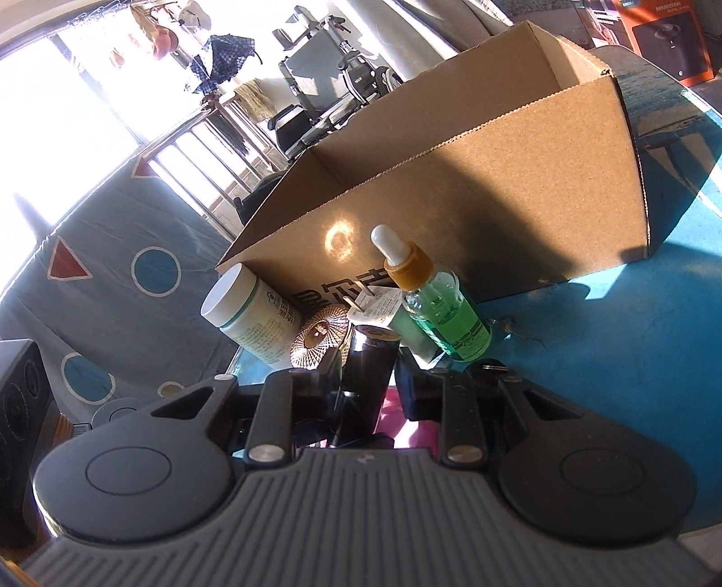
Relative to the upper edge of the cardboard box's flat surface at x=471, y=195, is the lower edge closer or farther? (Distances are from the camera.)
farther
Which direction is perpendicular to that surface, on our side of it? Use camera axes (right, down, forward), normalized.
x=-0.26, y=0.79, z=-0.55
